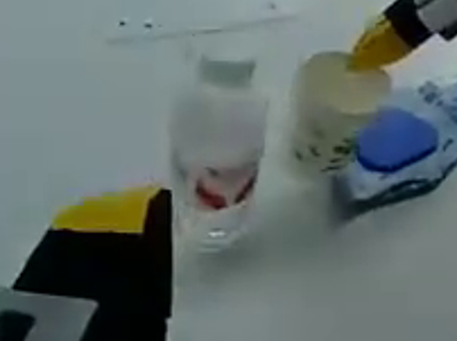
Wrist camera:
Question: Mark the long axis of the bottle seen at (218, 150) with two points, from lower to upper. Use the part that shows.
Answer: (211, 248) and (229, 51)

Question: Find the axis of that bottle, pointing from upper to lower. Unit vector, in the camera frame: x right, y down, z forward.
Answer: x=-0.09, y=0.77, z=0.63

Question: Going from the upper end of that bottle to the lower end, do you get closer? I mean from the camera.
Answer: No

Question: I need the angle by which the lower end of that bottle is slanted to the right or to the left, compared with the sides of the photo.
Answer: 5 degrees left

